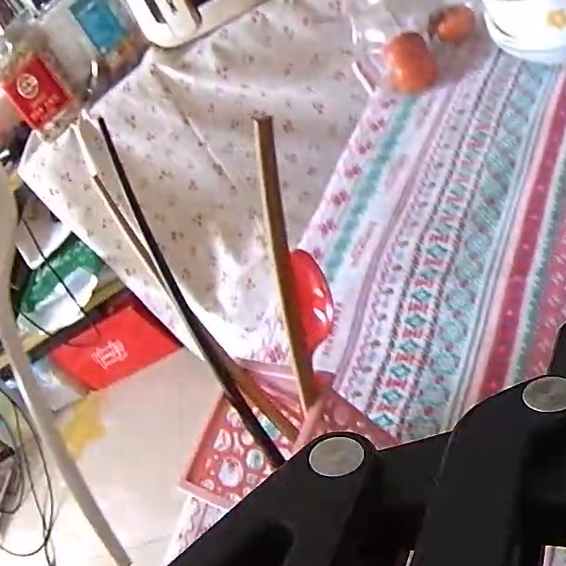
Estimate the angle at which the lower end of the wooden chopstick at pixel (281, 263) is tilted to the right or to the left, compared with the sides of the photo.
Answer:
Right by 10 deg.
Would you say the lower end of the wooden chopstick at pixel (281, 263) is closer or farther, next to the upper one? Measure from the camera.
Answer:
Farther.
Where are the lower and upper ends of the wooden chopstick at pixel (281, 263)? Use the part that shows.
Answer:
(314, 411) and (262, 113)
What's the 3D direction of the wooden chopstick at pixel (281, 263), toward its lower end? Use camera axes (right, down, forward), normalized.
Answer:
[0.14, 0.87, 0.46]
